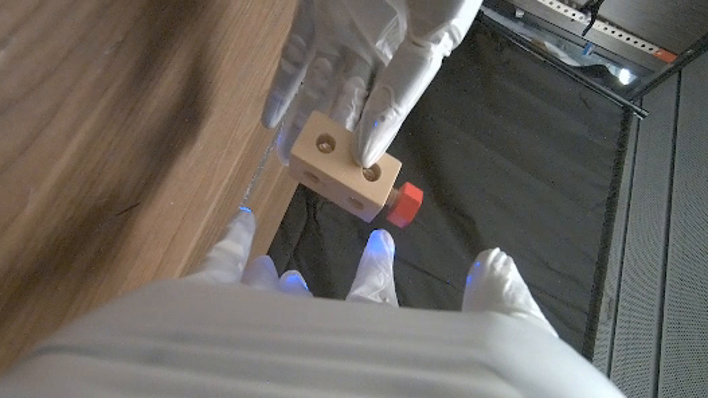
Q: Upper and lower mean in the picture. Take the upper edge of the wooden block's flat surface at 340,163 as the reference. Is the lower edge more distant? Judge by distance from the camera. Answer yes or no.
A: No
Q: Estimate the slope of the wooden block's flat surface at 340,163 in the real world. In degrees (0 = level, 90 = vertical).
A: 89 degrees
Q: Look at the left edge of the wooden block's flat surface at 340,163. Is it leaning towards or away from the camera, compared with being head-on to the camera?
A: Towards
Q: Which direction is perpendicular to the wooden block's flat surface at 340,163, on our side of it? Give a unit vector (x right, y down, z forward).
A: [0.17, -0.44, -0.88]
